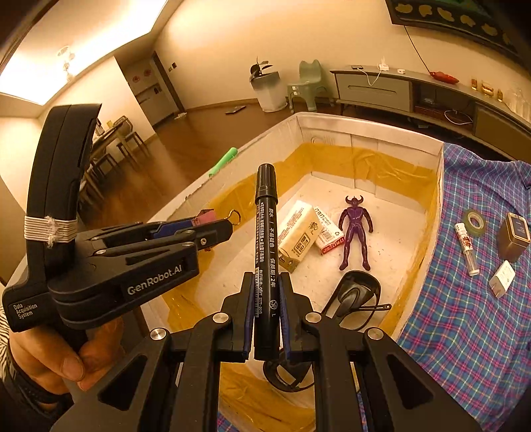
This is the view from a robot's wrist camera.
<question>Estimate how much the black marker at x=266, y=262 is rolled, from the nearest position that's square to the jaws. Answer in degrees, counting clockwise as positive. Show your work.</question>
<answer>Ends: upper x=266, y=163; lower x=266, y=361
Axis, lower to upper (right, down, forward): x=0.00, y=-0.86, z=0.52
Fingers: x=0.00, y=-0.21, z=0.98
Result: 0</answer>
